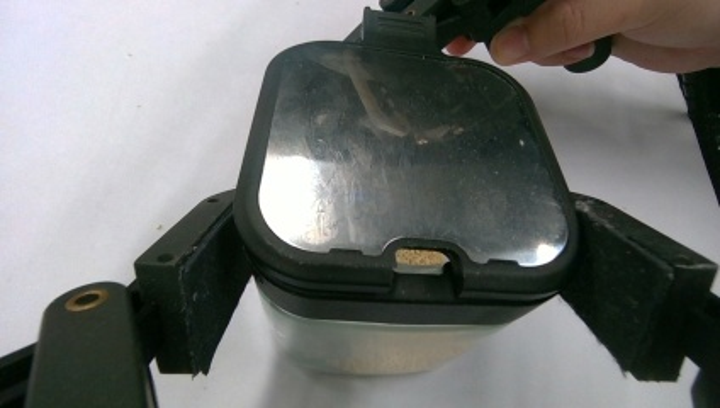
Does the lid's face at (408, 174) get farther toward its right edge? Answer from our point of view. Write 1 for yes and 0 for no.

1

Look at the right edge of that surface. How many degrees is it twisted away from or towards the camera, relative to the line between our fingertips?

Away by 7 degrees

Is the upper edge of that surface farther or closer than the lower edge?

Farther

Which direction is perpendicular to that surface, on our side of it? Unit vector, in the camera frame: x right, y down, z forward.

[0.12, -0.51, -0.85]

